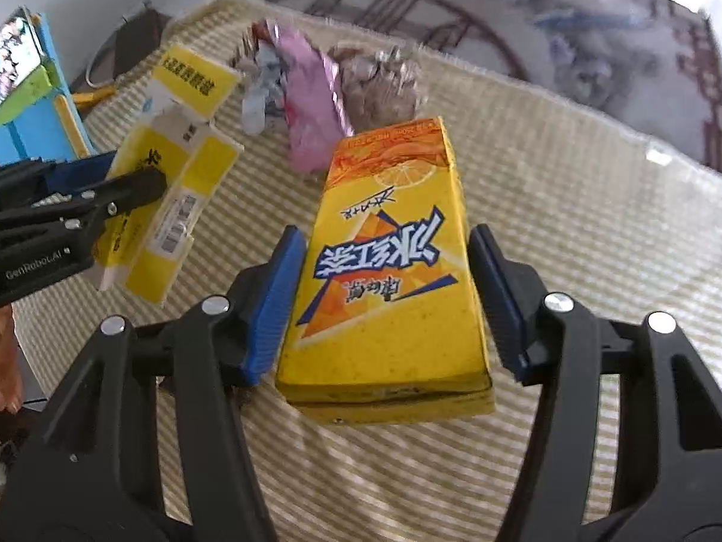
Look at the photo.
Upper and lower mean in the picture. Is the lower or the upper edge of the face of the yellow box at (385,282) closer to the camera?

Lower.

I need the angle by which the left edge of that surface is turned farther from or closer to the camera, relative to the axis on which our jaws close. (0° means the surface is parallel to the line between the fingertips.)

15 degrees farther.

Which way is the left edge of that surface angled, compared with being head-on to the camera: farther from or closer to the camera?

Farther.

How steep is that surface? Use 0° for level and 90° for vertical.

25 degrees.

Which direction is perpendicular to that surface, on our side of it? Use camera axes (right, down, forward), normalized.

(-0.29, -0.60, -0.74)

